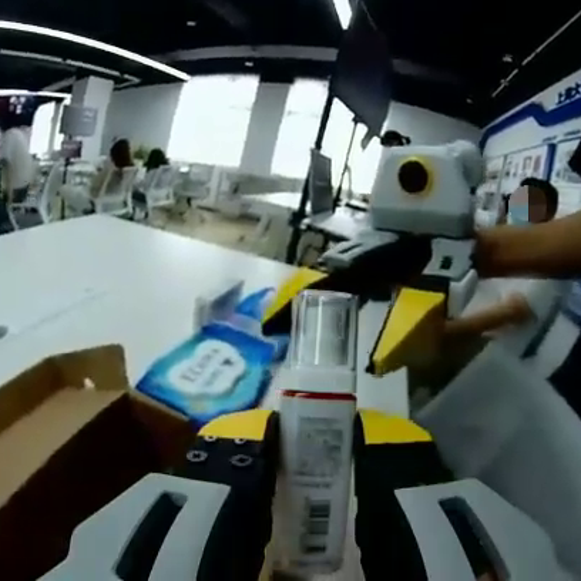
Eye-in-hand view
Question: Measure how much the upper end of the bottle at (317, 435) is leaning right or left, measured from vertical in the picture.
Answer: right by 4°

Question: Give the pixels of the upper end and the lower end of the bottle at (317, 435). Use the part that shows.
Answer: (326, 291) and (306, 574)

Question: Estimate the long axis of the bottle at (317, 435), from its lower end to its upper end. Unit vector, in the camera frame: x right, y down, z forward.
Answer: (0.09, -0.96, 0.28)

